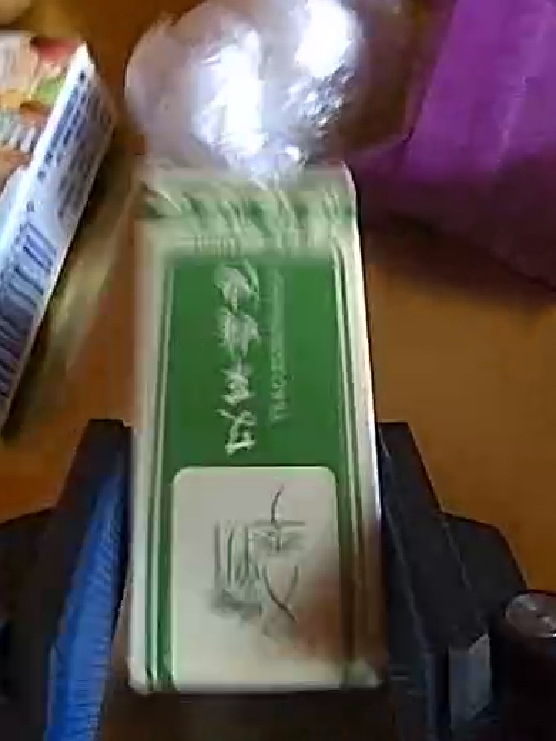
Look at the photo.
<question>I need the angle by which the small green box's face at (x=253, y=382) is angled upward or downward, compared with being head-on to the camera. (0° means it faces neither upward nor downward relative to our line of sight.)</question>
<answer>up by 23°</answer>
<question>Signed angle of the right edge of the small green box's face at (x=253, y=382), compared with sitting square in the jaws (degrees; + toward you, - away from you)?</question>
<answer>8</answer>
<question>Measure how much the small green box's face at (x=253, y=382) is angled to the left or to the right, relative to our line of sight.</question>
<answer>left by 8°</answer>
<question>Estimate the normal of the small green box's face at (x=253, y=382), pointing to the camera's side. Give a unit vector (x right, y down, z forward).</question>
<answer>x=-0.10, y=-0.39, z=-0.91</answer>
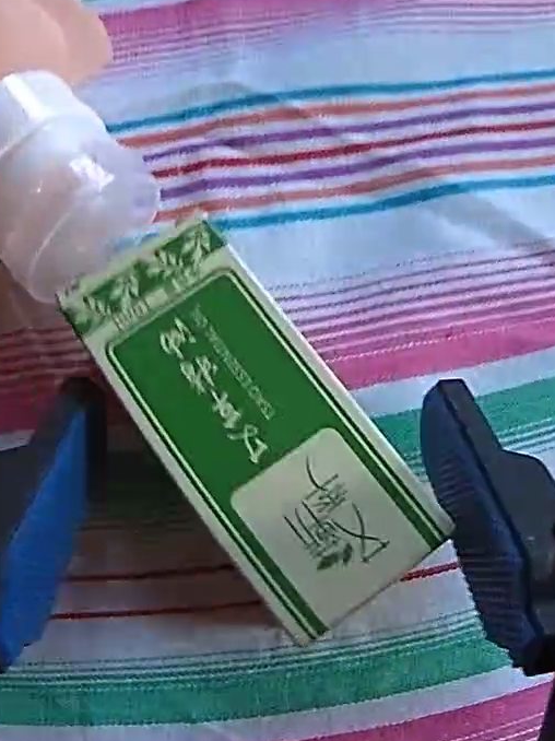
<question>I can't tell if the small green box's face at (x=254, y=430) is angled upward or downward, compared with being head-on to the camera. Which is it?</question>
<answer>up</answer>
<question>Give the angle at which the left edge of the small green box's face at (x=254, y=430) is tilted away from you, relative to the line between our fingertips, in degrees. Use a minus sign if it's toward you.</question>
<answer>4</answer>
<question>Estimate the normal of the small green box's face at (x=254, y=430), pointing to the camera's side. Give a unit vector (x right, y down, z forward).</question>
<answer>x=-0.04, y=-0.24, z=-0.97</answer>
